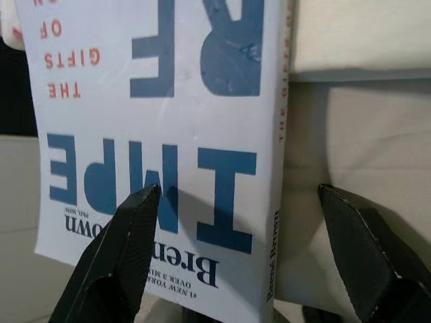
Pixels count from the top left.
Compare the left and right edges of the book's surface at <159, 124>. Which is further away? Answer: The left edge.
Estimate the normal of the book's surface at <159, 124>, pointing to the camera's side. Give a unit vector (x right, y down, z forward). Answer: (-0.45, 0.19, -0.87)
